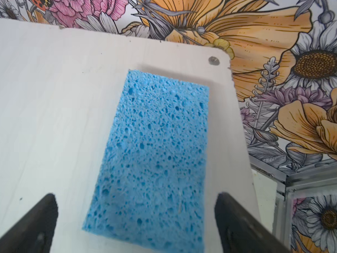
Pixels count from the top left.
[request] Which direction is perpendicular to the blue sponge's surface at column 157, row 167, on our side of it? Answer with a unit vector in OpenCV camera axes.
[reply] [0.21, -0.38, -0.90]
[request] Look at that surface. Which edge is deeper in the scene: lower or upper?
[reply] The upper edge.
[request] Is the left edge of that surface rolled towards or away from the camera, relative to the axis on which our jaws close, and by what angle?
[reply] 3° towards the camera.
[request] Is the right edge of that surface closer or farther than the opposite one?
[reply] Farther.
